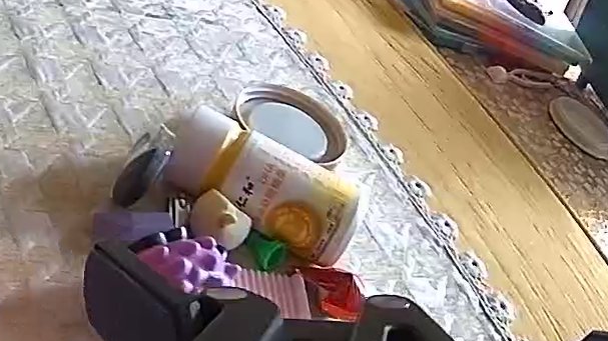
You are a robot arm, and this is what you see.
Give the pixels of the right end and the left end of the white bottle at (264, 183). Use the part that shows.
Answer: (351, 239) and (175, 129)
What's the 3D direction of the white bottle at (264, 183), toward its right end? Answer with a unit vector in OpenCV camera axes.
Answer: [0.86, 0.51, 0.04]
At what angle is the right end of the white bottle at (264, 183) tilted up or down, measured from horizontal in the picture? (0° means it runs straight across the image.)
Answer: Down by 32 degrees
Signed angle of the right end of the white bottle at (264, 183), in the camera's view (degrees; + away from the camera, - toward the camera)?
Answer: 0
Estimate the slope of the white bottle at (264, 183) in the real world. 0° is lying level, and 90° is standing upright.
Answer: 2 degrees
